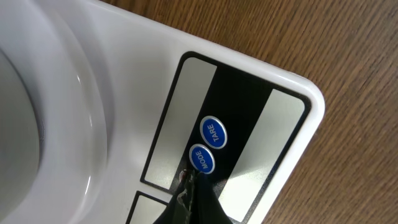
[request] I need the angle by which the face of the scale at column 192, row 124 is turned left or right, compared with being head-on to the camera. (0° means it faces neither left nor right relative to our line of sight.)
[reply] 13° left
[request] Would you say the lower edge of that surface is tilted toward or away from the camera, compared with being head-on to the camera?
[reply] away
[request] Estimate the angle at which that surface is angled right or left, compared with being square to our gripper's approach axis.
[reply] 11° left
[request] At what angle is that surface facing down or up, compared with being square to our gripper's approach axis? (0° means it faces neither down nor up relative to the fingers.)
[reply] 14° up
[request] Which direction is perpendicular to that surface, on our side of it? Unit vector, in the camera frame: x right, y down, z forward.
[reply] x=-0.19, y=0.21, z=-0.96
